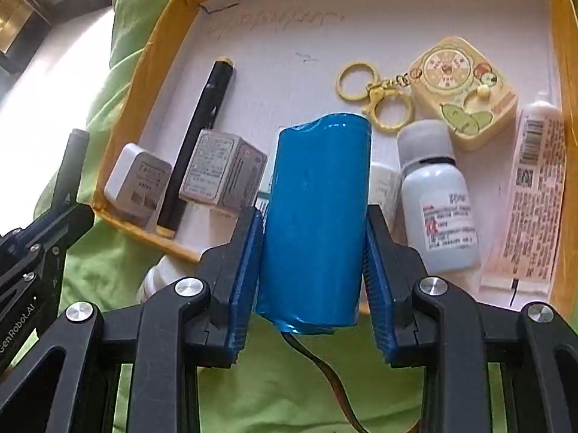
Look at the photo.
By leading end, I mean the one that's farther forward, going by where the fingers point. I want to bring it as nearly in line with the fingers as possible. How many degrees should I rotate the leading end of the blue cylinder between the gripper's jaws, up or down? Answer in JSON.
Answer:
{"turn": "down", "degrees": 54}
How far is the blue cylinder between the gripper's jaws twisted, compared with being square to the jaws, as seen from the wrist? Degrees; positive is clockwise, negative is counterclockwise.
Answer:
6
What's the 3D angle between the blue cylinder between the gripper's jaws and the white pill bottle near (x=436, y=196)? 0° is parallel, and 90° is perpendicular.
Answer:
14 degrees.
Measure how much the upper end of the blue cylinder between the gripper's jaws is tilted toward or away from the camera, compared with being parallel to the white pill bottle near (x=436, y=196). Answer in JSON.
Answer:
{"direction": "toward", "degrees": 11}
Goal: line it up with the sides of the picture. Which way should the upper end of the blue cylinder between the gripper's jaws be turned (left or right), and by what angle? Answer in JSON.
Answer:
{"turn": "left", "degrees": 5}
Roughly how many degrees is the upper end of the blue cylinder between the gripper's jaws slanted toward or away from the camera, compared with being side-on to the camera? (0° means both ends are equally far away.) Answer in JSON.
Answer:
{"direction": "away", "degrees": 7}
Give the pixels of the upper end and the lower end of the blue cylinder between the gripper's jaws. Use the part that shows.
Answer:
(x=325, y=111) and (x=306, y=334)
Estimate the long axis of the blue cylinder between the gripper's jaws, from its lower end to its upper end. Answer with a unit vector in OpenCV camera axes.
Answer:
(0.10, -0.99, 0.12)
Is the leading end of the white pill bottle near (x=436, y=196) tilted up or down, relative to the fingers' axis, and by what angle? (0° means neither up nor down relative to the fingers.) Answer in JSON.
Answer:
{"direction": "up", "degrees": 42}
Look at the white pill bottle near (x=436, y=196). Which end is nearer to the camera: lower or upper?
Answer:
Lower.
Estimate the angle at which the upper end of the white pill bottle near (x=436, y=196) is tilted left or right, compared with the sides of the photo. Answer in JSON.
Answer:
{"direction": "left", "degrees": 11}
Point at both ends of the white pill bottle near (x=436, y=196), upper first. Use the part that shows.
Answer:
(x=419, y=120) and (x=449, y=272)
